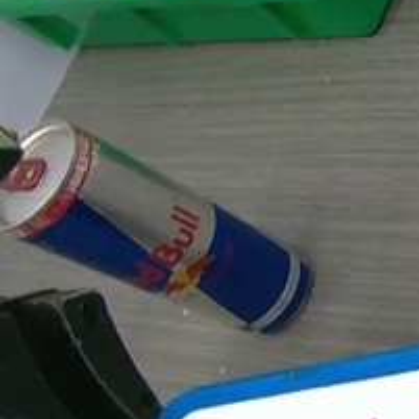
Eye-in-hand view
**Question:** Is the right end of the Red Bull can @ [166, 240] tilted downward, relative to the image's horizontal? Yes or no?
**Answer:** yes

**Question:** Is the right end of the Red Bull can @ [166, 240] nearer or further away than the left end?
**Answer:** further away

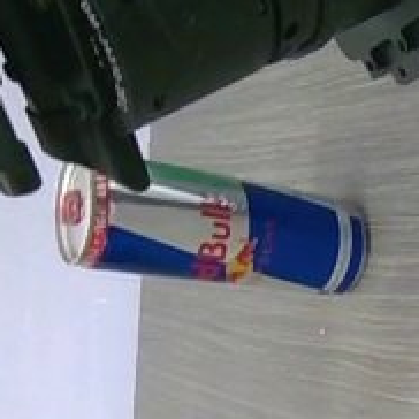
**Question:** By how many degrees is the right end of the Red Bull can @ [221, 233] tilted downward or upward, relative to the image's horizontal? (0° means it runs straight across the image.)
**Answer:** down by 4°

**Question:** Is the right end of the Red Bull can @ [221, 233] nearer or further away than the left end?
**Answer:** further away

